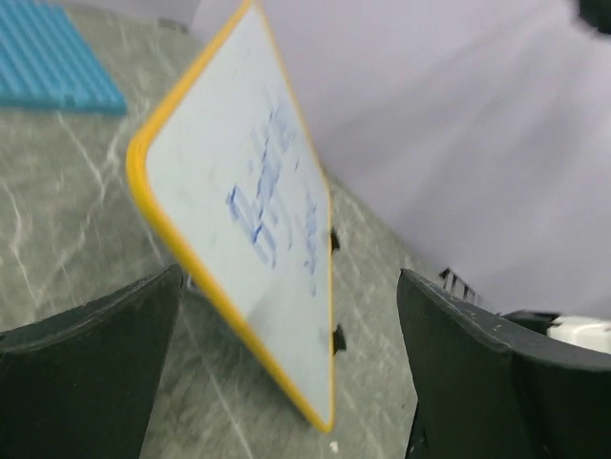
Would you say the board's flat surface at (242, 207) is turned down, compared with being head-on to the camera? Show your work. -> Normal (right, down, forward): (0.94, -0.23, -0.25)
Result: no
